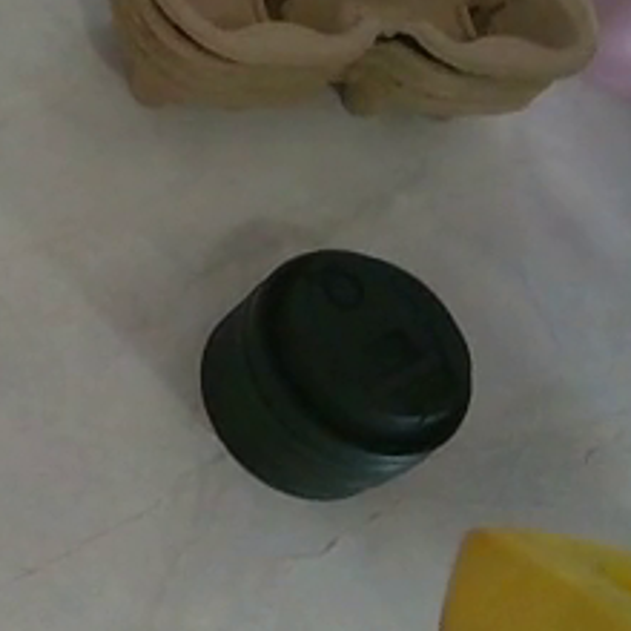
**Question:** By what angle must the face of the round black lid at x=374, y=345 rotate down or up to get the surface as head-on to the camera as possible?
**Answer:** Turn it down by 28 deg

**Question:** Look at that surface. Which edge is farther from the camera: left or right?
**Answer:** The right edge

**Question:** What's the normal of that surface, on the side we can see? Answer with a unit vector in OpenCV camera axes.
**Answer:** [0.44, -0.44, -0.79]

